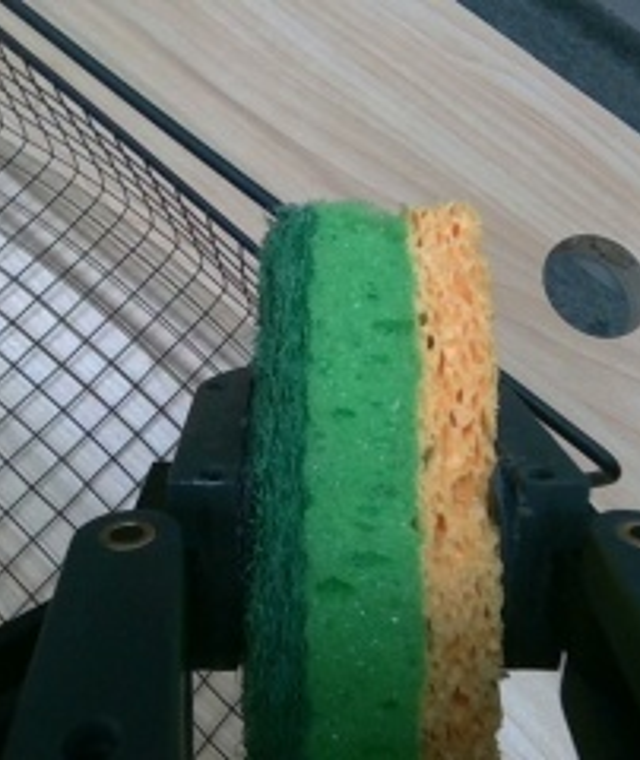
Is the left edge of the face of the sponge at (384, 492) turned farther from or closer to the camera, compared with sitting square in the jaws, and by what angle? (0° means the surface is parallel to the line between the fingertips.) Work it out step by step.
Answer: Normal (right, down, forward): x=0.13, y=-0.27, z=-0.95
Line between the fingertips: x=1.00, y=0.01, z=0.05
Result: 5 degrees closer.
